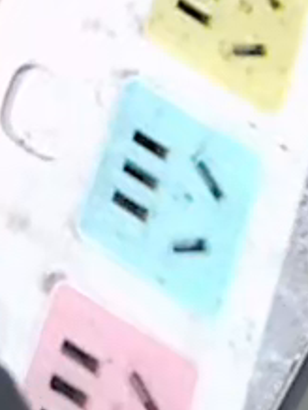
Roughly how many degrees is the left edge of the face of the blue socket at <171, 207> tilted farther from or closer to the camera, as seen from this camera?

Closer by 30 degrees

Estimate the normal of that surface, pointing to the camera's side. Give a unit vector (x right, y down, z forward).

x=0.49, y=-0.02, z=-0.87

